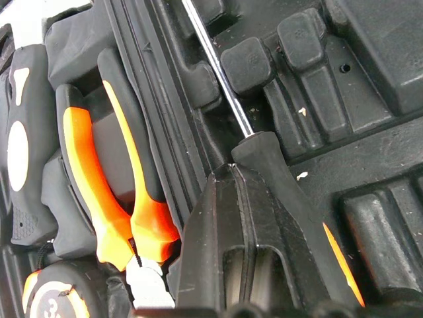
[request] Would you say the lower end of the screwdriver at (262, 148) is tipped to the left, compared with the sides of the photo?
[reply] No
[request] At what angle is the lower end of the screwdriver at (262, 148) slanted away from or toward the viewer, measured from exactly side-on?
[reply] Toward the viewer by 18°
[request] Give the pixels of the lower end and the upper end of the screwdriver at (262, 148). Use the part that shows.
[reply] (351, 306) and (178, 2)
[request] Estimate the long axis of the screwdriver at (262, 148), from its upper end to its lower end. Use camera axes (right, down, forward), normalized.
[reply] [0.43, 0.86, -0.27]
